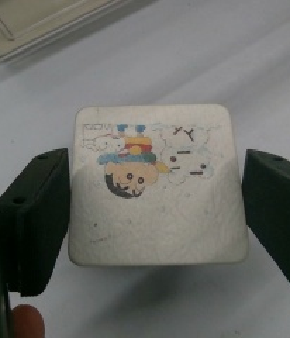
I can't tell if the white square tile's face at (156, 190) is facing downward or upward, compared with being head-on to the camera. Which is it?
Up
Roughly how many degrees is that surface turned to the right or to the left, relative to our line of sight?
Right by 3 degrees
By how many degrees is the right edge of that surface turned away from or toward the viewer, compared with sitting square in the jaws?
Toward by 1 degree
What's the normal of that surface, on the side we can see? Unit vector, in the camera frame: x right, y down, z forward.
x=0.01, y=-0.27, z=-0.96
